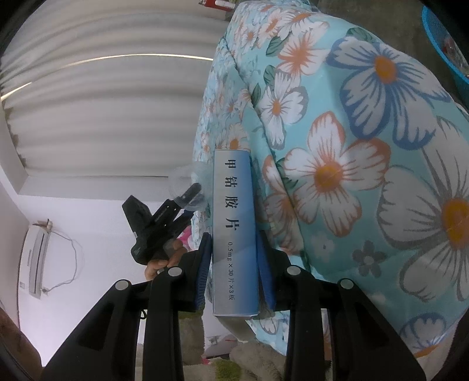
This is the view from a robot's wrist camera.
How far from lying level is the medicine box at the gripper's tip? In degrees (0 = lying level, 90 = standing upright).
6°
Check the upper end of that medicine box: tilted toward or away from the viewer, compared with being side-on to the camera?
Away from the viewer
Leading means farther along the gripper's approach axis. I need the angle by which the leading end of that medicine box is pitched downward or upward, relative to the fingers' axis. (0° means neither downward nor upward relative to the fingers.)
Upward by 45°
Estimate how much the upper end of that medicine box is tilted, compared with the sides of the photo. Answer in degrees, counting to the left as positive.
2
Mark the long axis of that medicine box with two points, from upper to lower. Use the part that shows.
(232, 149) and (237, 318)
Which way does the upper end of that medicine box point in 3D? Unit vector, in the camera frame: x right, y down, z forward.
x=-0.03, y=-0.86, z=0.52
